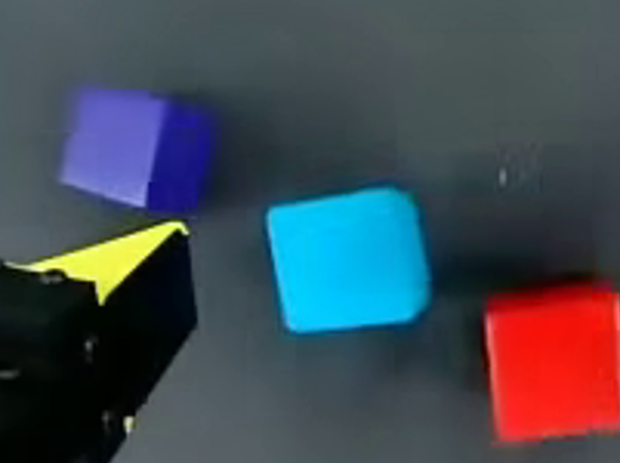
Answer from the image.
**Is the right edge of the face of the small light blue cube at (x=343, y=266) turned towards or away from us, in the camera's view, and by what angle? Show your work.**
Normal (right, down, forward): (-0.26, -0.01, -0.97)
Result: 12 degrees towards us

